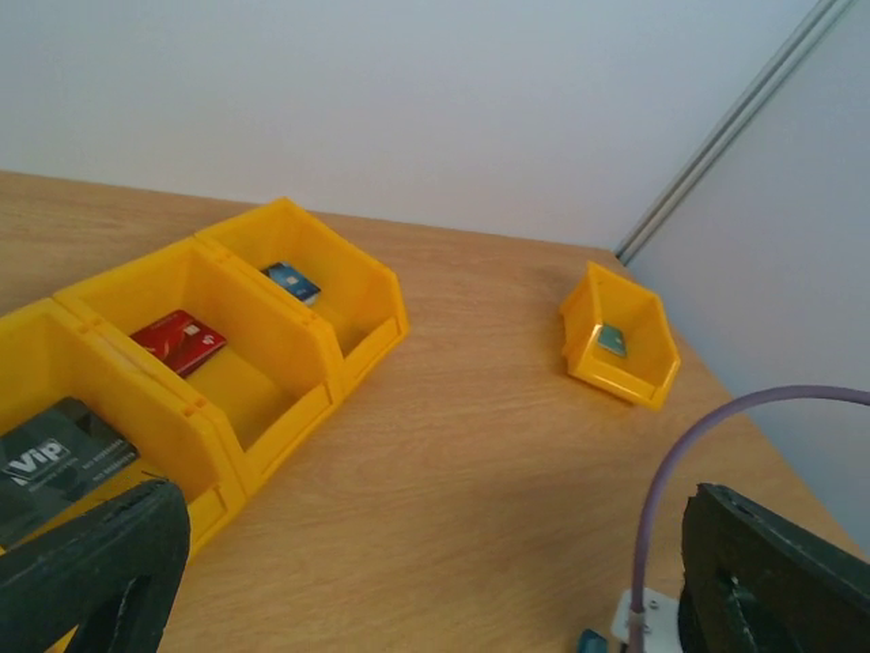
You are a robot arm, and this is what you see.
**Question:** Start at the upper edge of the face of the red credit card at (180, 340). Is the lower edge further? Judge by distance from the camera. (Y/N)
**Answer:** N

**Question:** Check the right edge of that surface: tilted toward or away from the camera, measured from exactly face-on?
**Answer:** Away

